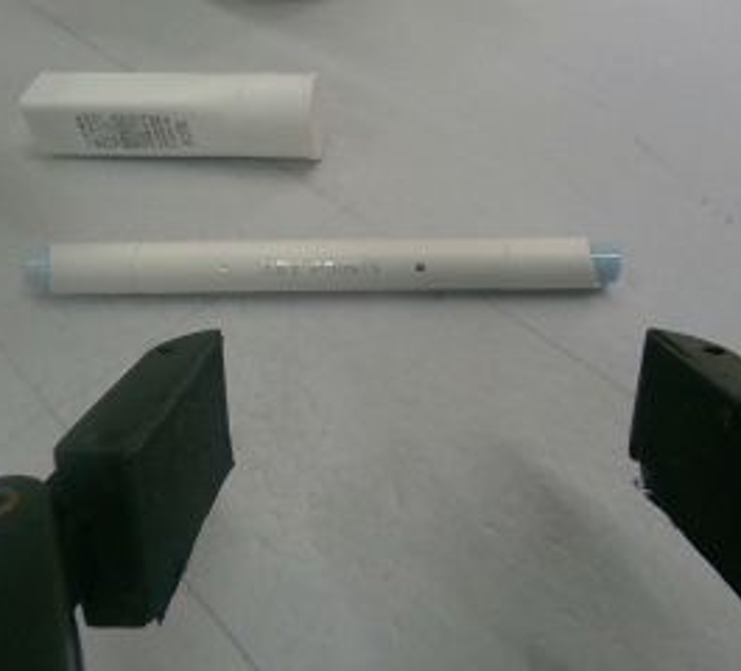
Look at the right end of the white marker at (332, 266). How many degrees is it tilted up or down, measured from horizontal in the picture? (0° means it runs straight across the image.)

up by 1 deg

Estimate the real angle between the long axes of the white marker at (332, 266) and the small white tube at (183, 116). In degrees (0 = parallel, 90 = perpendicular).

5 deg

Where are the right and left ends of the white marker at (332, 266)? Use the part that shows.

(619, 263) and (26, 270)

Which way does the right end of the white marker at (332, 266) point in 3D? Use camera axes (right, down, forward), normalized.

[1.00, -0.01, -0.01]

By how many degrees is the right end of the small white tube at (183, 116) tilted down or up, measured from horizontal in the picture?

0 deg

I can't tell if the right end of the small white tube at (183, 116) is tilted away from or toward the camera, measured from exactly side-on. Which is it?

toward

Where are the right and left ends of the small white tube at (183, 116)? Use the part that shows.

(325, 116) and (22, 115)

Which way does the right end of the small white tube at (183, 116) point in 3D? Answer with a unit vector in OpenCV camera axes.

[0.99, 0.04, -0.10]

